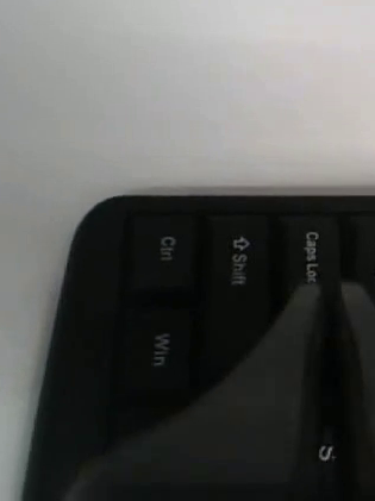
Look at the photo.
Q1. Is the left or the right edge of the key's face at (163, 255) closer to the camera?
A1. right

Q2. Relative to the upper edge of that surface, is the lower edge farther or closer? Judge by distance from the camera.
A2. closer

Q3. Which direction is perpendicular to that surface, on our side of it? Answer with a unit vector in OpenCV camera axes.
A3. (-0.21, -0.29, -0.93)

